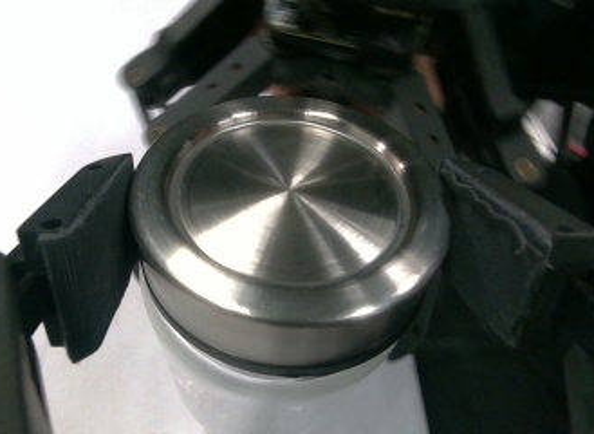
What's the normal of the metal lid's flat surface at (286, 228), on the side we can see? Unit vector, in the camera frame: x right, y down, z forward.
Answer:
x=0.10, y=-0.58, z=-0.81
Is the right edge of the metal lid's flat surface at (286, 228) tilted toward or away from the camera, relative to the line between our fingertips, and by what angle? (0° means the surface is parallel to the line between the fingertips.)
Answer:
Away by 2 degrees.
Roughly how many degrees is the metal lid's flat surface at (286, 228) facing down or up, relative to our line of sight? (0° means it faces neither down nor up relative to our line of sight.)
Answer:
Up by 34 degrees.
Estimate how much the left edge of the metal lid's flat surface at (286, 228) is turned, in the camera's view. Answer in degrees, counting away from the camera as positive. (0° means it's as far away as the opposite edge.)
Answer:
-6
